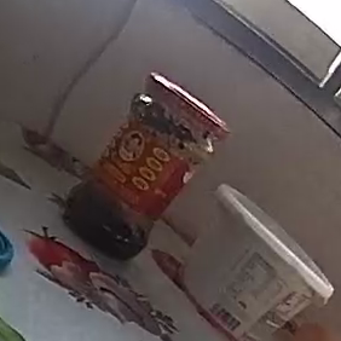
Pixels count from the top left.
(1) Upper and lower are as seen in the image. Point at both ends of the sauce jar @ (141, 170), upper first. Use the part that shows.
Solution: (188, 93) and (92, 247)
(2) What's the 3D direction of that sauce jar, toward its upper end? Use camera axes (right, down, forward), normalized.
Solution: [0.55, -0.82, -0.16]
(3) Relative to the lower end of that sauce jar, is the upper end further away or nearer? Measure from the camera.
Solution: nearer
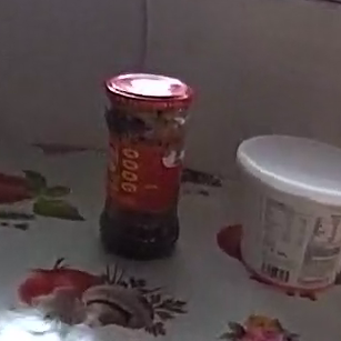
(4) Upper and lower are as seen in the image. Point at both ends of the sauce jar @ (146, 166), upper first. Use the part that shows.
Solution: (150, 73) and (139, 259)
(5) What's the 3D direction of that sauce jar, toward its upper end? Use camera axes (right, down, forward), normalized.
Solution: [0.09, -0.92, -0.39]
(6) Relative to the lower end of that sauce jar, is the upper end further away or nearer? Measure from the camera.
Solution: nearer
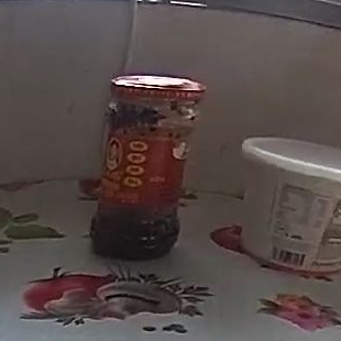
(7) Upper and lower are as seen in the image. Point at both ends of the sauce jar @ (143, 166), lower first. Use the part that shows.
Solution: (128, 259) and (161, 75)
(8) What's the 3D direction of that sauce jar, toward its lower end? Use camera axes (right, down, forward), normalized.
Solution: [-0.14, 0.96, 0.24]
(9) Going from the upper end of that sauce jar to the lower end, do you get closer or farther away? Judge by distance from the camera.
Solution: farther away
